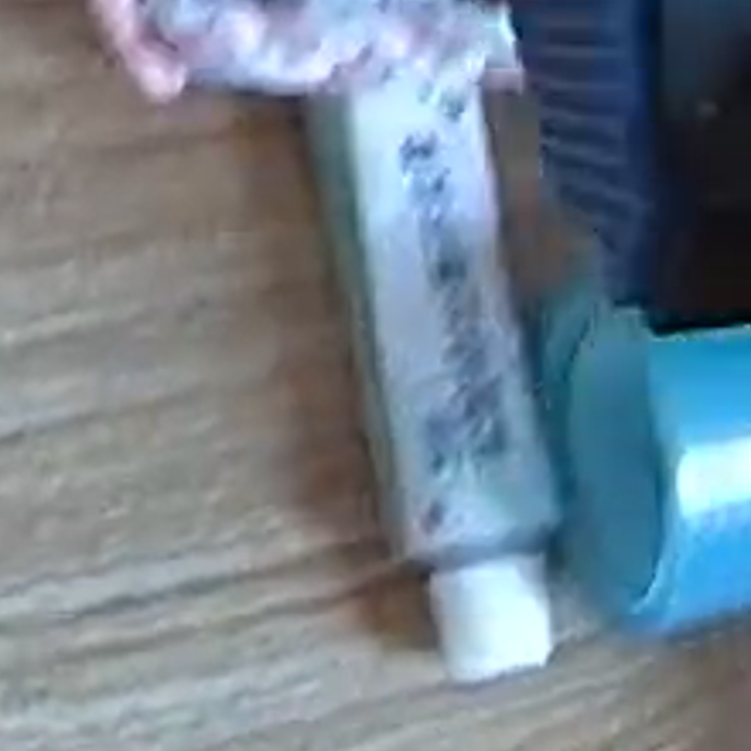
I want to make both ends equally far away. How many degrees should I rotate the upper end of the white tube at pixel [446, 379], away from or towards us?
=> turn it 12° towards us
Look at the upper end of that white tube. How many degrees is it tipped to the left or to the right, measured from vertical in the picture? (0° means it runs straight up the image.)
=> 12° left
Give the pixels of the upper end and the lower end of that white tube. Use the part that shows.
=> [381, 80] and [508, 675]
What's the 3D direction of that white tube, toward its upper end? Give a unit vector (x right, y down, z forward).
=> x=-0.19, y=-0.96, z=0.22
